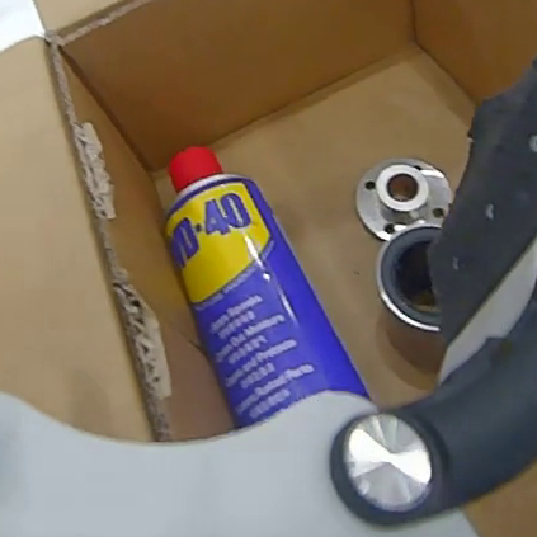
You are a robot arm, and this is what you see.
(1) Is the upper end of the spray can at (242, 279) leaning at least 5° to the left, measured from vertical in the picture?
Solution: Yes.
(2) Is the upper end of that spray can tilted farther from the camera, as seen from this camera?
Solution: Yes.
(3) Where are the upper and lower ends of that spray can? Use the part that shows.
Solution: (185, 150) and (308, 427)
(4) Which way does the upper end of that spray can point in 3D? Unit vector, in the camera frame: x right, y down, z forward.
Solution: (-0.41, -0.82, 0.40)
